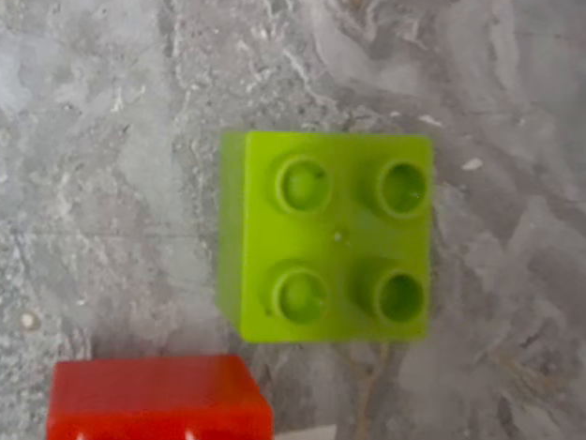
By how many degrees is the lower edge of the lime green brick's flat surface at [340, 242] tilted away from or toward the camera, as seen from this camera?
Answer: Away by 11°
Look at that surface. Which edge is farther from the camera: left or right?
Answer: Right
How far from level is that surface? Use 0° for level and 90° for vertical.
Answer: 1°
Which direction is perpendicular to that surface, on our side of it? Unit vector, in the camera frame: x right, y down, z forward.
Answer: [0.31, 0.15, -0.94]
